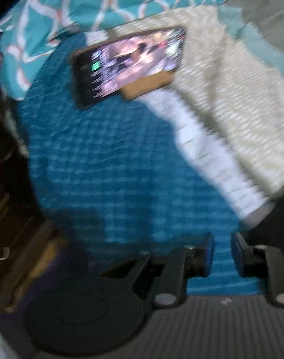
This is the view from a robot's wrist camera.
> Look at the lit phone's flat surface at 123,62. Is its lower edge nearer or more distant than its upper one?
more distant
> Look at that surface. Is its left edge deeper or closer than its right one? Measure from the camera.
closer
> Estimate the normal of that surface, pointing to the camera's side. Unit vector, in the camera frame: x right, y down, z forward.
x=0.61, y=0.56, z=-0.56
